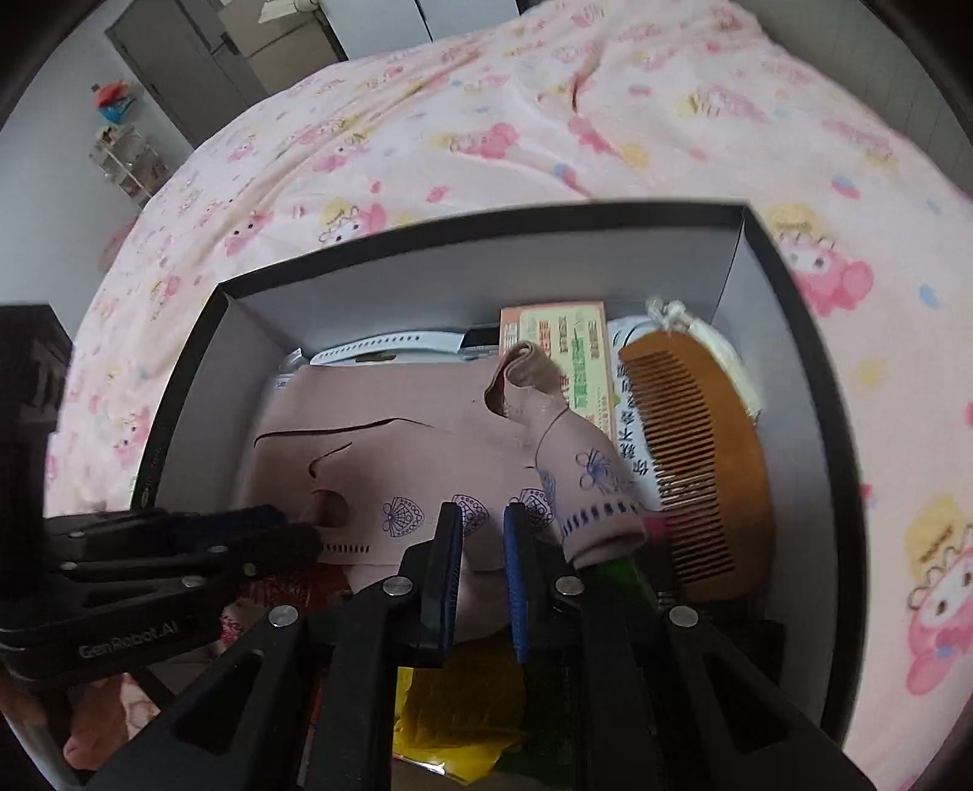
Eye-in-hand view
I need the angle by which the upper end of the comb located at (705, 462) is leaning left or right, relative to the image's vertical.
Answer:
16 deg left
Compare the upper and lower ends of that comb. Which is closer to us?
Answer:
Lower
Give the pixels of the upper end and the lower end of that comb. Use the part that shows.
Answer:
(657, 330) and (734, 598)
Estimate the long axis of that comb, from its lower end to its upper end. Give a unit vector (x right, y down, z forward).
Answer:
[-0.12, -0.87, 0.47]
